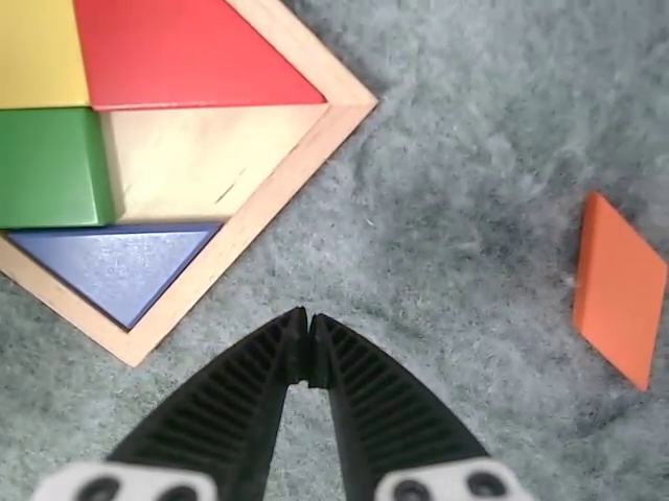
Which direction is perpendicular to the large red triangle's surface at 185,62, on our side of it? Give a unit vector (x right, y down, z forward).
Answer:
[-0.02, 0.26, -0.96]
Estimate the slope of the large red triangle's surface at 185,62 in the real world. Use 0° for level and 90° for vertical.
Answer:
1°
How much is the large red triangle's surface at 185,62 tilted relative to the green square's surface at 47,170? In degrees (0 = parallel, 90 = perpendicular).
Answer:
1°
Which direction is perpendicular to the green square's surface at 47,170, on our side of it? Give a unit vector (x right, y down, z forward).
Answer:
[-0.02, 0.25, -0.97]
